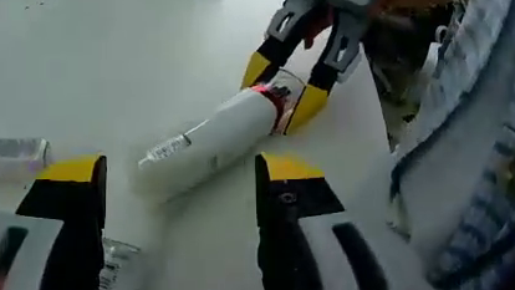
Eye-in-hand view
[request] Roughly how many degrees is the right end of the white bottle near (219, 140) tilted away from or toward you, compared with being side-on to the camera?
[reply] 34 deg away
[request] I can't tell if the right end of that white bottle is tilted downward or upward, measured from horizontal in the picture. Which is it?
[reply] Up
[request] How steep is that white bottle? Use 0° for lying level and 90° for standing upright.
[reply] 1 deg
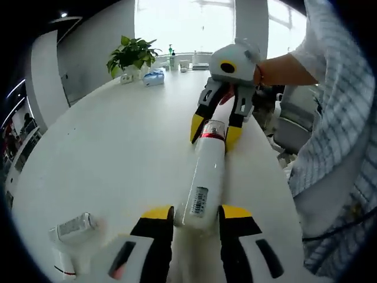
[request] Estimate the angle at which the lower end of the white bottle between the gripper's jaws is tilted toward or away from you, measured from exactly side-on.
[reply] 46 deg toward
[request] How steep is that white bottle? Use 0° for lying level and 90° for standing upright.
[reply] 3 deg
